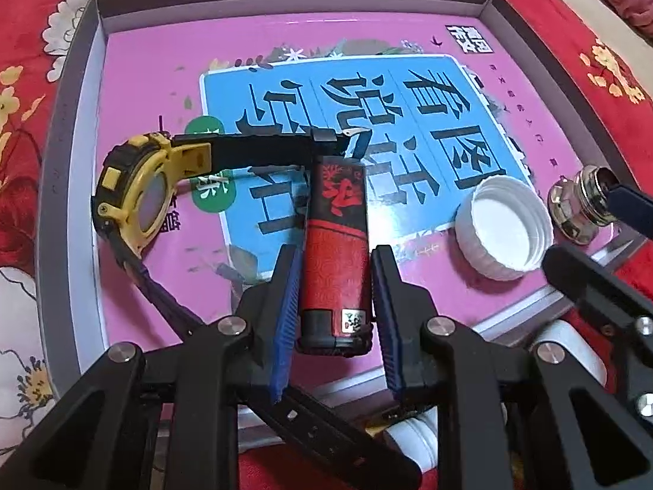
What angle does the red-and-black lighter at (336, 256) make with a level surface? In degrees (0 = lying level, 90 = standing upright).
6 degrees
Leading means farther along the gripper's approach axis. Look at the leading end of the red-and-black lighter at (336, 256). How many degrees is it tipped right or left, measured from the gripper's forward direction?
2 degrees right
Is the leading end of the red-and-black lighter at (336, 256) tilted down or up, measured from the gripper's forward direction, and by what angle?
35 degrees up
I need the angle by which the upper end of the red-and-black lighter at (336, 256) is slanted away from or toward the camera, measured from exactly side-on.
27 degrees away
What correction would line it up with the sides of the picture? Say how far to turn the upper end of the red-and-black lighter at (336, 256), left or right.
turn it 2 degrees left
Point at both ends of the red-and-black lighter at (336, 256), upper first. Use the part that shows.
(340, 156) and (332, 356)
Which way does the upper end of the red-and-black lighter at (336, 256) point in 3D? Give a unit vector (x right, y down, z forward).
x=0.05, y=-0.90, z=0.44
